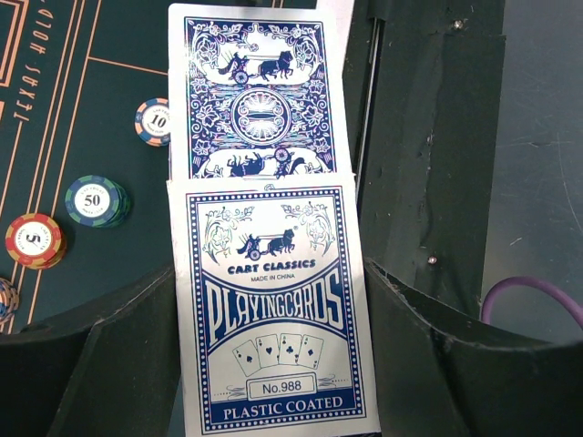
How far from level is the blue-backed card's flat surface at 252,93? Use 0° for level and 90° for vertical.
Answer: 7°
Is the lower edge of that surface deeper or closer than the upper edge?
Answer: closer
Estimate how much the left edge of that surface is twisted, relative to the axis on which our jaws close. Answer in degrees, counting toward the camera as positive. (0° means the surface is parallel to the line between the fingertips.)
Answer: 7
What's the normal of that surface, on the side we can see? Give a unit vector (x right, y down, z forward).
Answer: x=0.11, y=-0.19, z=-0.97
